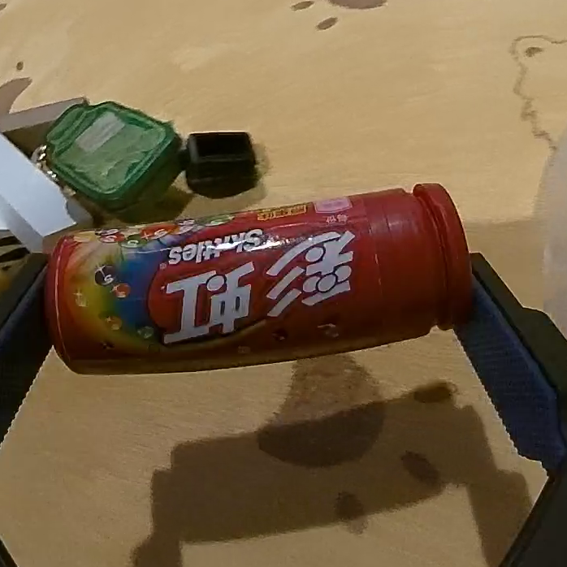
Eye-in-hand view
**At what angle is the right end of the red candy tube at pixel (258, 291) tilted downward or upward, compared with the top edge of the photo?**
9 deg upward.

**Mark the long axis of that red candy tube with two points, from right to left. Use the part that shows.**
(469, 248) and (46, 313)

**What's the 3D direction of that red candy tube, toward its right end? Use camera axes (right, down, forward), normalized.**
(0.99, -0.16, 0.03)

